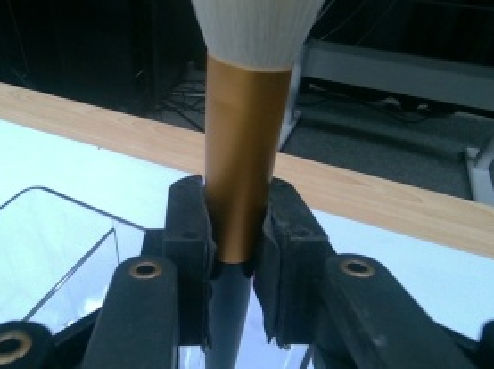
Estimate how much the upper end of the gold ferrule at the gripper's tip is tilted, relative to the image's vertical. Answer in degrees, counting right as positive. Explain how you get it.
Ends: upper x=252, y=59; lower x=228, y=263
Result: 7
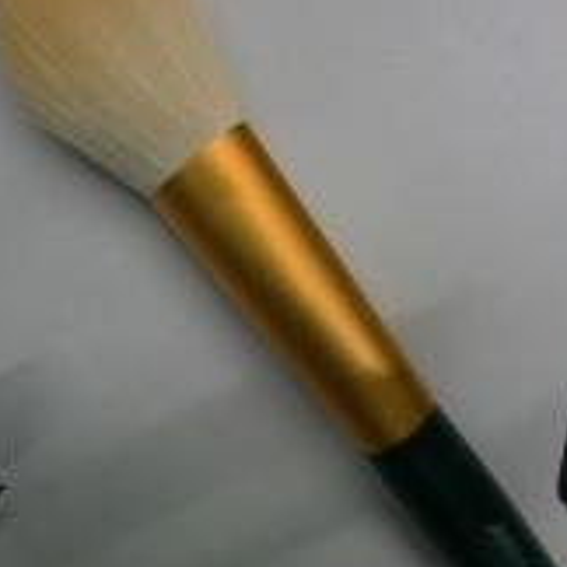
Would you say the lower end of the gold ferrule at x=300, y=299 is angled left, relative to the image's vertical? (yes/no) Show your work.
Ends: lower x=406, y=437; upper x=191, y=157
Result: No
